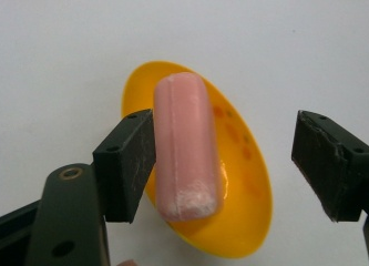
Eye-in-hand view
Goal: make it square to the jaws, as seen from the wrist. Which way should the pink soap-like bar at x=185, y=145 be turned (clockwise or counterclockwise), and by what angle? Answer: turn it clockwise by 6 deg
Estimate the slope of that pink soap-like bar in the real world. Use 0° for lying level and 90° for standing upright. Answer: 0 deg
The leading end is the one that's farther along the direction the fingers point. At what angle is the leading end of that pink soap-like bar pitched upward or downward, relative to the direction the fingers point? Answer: upward by 51 deg
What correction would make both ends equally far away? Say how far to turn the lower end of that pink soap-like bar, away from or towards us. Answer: turn it away from us by 21 deg
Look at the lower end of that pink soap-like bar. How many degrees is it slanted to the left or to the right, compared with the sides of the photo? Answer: to the right by 3 deg
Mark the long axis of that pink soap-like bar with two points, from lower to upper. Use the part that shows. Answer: x=189, y=220 and x=182, y=72
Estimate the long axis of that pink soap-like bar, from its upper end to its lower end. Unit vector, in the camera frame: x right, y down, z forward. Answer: (0.05, 0.93, -0.37)
